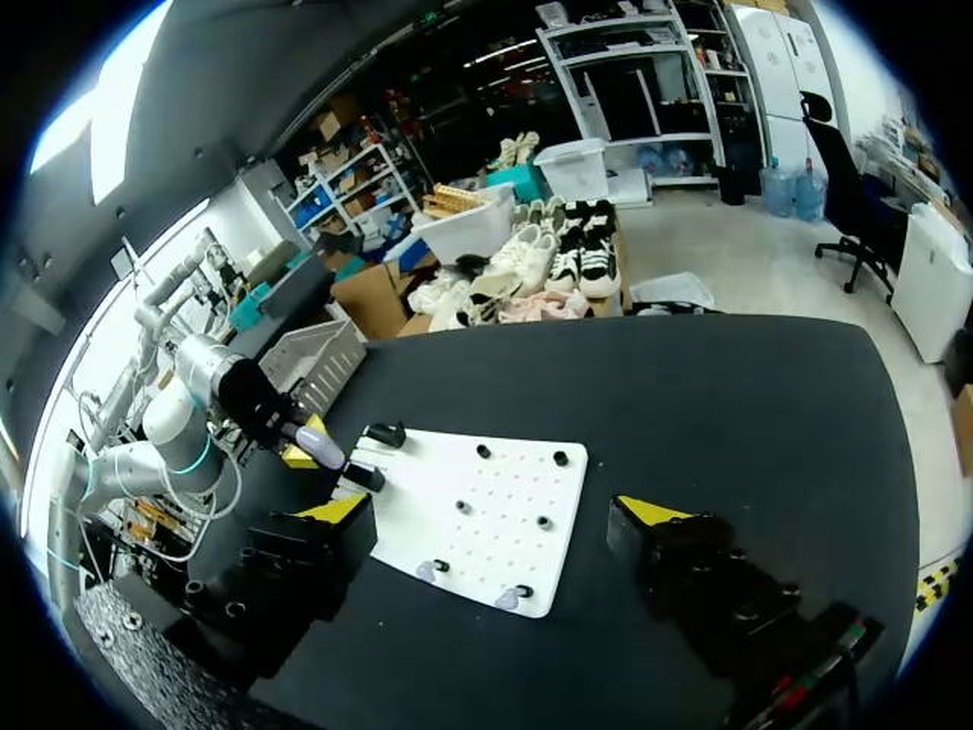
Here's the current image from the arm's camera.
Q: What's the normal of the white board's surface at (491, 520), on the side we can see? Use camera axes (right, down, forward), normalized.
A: [-0.40, -0.66, -0.63]
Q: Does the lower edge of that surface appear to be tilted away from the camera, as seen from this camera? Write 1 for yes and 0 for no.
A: 0
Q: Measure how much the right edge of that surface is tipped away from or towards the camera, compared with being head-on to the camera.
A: Towards by 24 degrees.
